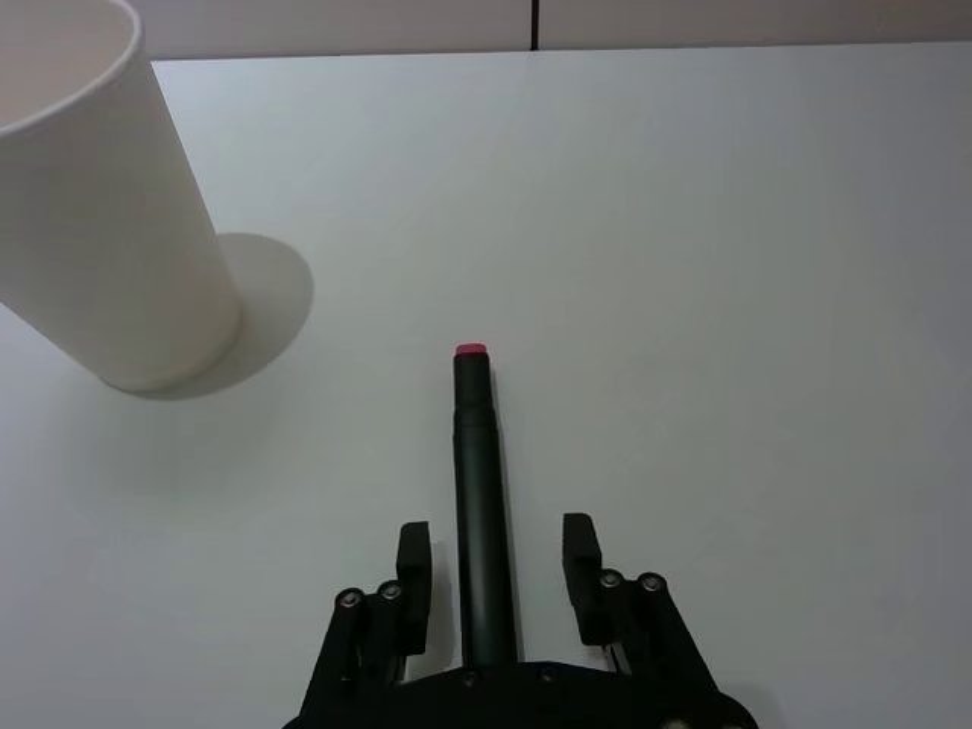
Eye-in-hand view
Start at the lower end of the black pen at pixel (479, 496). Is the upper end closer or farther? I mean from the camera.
farther
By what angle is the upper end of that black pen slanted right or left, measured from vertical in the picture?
left by 3°
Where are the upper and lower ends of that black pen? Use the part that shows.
(471, 343) and (489, 665)
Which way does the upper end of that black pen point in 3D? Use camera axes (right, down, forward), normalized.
(-0.06, -0.83, 0.55)
